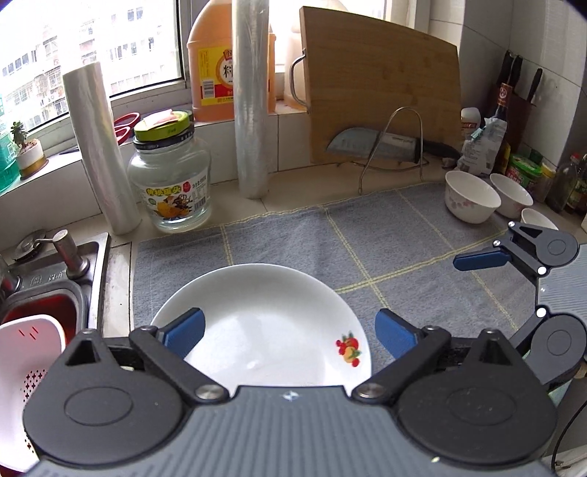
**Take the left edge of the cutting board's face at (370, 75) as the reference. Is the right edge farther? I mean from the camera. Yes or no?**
Yes.

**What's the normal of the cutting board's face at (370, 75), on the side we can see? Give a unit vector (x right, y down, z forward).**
x=0.35, y=0.37, z=-0.86

